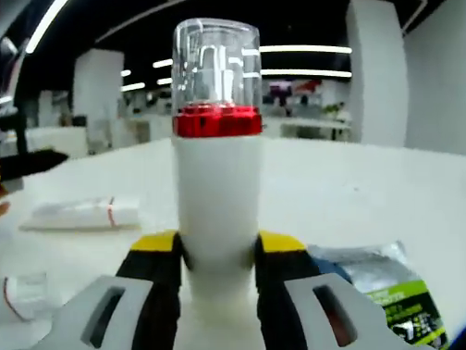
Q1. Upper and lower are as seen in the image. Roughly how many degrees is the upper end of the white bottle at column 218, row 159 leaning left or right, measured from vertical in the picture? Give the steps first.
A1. Ends: upper column 216, row 18; lower column 220, row 300
Result: 1° left

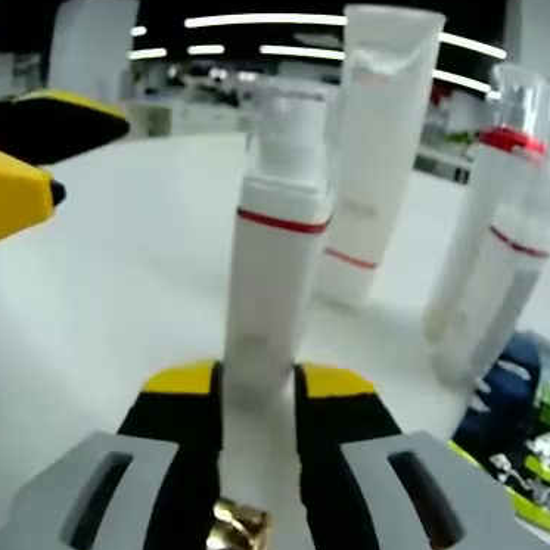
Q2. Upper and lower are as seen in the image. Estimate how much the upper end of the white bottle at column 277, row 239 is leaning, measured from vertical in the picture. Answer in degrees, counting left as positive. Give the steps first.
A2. Ends: upper column 301, row 80; lower column 250, row 398
Result: -9

